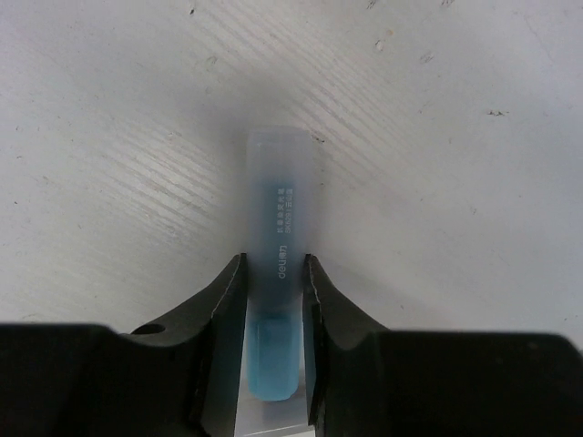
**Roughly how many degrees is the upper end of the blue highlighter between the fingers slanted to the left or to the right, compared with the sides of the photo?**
Right by 2°.

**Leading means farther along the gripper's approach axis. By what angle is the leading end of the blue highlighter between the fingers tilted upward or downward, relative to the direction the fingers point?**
Up by 54°.

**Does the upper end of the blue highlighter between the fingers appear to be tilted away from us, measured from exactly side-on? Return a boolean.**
False

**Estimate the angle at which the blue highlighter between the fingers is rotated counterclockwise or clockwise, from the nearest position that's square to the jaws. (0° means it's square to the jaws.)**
CW by 3°.

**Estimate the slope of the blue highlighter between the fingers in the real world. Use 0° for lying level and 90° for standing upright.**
5°.

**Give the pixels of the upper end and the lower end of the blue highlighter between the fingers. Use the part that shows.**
282,127 and 271,401

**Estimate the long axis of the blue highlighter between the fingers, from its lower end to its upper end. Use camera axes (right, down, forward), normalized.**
x=0.05, y=-0.97, z=-0.24

